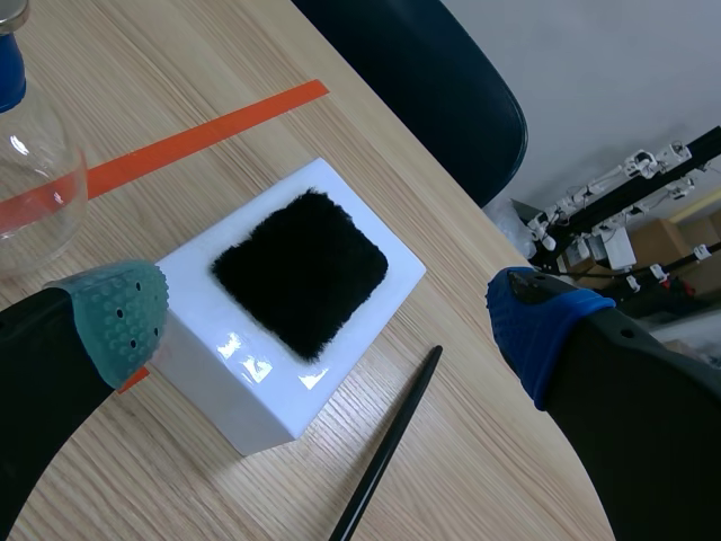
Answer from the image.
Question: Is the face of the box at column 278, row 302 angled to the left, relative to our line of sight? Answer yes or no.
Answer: no

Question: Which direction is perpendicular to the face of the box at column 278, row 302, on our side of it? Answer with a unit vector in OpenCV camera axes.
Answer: x=0.47, y=-0.40, z=-0.78

